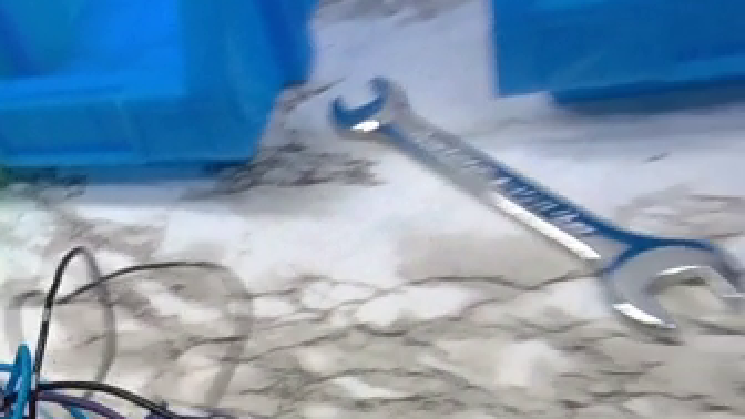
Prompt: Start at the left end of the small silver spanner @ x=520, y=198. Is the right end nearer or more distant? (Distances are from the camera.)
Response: nearer

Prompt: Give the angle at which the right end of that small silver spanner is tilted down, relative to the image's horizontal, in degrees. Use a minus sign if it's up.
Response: 31

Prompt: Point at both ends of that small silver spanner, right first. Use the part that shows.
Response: x=721, y=320 and x=343, y=91

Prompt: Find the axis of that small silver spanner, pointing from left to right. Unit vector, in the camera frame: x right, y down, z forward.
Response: x=0.64, y=0.49, z=-0.59

